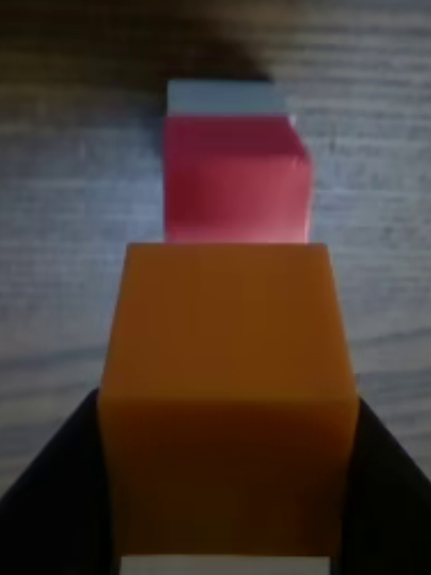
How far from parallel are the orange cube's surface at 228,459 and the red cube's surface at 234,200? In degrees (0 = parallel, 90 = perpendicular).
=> 3 degrees
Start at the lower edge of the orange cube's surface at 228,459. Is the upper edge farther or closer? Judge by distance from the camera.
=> Closer
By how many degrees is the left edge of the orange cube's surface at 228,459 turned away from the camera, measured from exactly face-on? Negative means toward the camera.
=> -1
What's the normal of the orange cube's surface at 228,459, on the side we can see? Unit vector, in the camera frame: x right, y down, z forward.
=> (0.00, 0.50, -0.86)
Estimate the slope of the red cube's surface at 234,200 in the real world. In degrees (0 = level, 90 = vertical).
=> 5 degrees
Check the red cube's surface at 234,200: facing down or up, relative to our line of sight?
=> Down
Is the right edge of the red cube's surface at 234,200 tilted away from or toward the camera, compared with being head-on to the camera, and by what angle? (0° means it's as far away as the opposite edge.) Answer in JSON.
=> {"direction": "away", "degrees": 2}
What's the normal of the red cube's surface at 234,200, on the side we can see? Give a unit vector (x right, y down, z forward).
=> (0.00, 0.46, -0.89)
